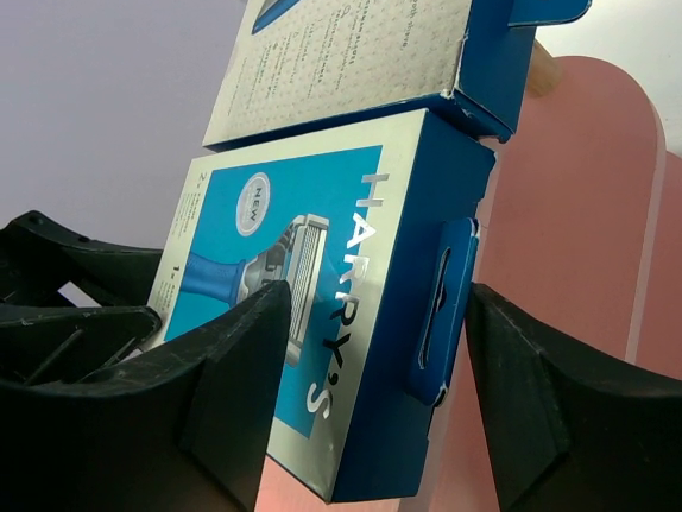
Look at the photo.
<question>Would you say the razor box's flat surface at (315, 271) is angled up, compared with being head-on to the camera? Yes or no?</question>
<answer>Yes</answer>
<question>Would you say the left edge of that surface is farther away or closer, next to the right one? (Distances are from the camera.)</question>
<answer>Farther away</answer>
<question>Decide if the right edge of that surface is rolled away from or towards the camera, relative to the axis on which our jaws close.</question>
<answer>Towards the camera</answer>
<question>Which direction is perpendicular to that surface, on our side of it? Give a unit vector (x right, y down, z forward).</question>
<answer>(-0.76, -0.23, -0.60)</answer>
